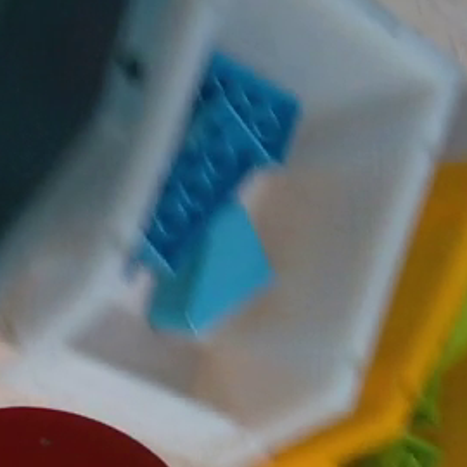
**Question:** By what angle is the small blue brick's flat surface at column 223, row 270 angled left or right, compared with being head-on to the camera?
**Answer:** Right by 39 degrees

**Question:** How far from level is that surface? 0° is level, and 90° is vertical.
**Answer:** 0 degrees

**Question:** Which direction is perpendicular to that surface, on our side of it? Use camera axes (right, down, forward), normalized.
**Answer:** (0.64, -0.02, -0.77)

